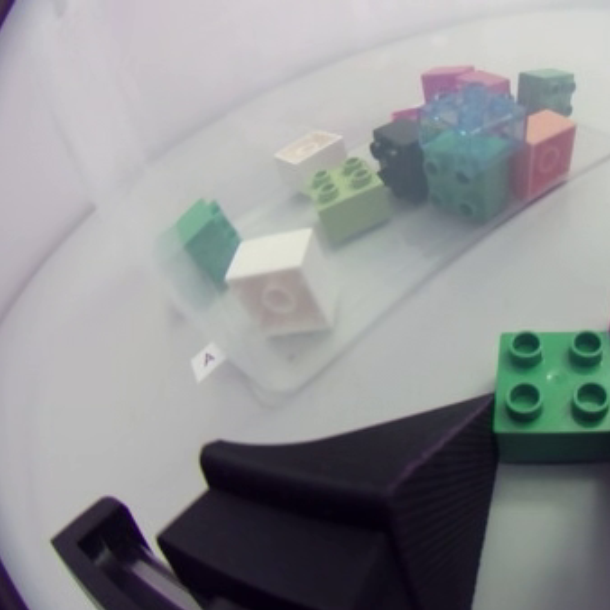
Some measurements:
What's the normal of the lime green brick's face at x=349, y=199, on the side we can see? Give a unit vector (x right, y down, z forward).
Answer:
(0.48, 0.56, -0.68)
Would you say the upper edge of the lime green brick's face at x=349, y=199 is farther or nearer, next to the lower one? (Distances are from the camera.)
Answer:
Nearer
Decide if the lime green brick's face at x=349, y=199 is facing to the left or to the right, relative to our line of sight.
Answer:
Right
